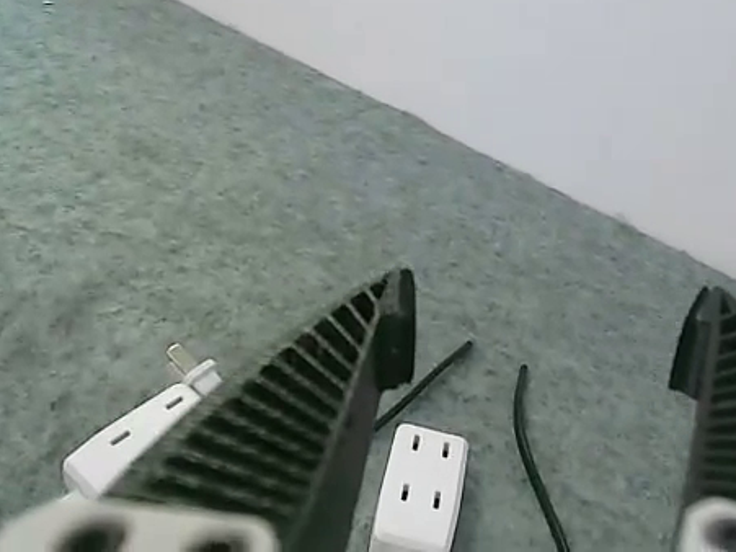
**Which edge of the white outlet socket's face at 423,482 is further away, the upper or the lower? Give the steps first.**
Normal (right, down, forward): [0.10, -0.76, -0.64]
Result: upper

